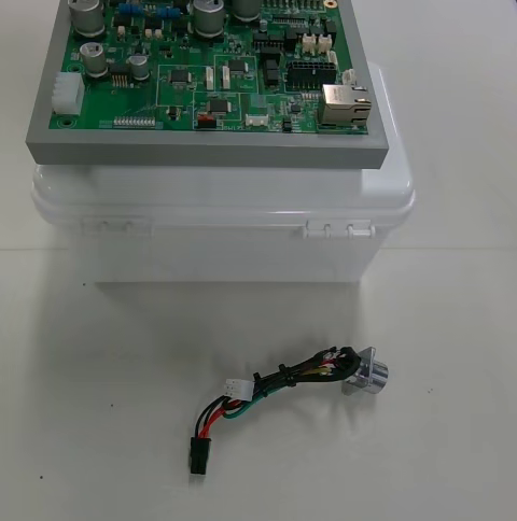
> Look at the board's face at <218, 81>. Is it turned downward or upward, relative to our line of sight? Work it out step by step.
Normal (right, down, forward): (0.08, -0.57, -0.82)
Result: Up.
